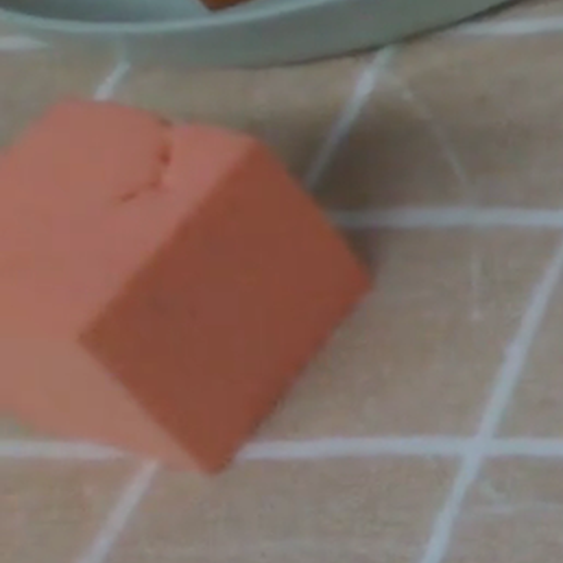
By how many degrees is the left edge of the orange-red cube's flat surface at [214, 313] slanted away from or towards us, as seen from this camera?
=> towards by 43 degrees
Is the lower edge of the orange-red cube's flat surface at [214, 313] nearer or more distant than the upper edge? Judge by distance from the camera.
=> more distant
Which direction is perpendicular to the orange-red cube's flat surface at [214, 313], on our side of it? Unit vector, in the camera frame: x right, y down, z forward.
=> (0.67, 0.24, -0.70)
